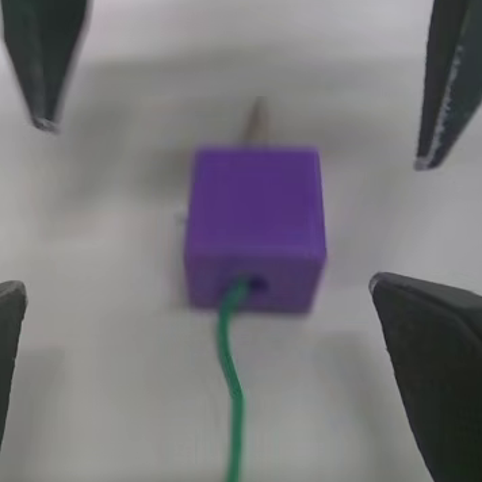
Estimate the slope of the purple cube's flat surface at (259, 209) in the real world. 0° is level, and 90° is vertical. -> 1 deg
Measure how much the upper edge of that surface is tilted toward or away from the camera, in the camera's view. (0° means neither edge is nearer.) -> 36 deg away
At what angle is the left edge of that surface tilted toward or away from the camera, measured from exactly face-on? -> 3 deg toward
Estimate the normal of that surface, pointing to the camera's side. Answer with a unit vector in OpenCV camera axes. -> (0.02, -0.53, -0.85)
